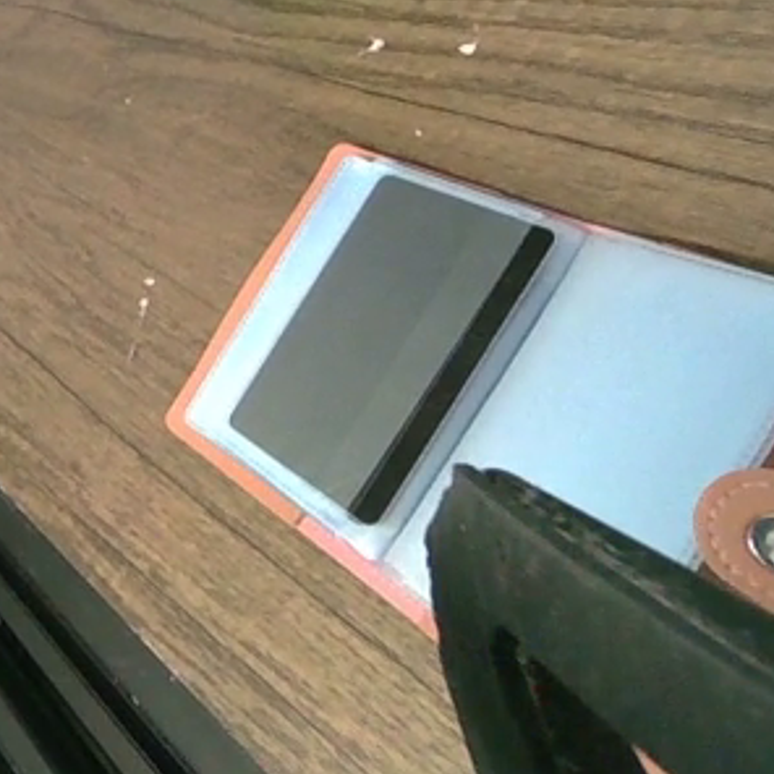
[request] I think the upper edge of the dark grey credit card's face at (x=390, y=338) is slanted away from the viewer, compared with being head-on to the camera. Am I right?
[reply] yes
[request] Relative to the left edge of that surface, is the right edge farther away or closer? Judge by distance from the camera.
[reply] closer
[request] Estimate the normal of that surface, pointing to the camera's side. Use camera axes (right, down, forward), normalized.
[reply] [-0.46, -0.34, -0.82]
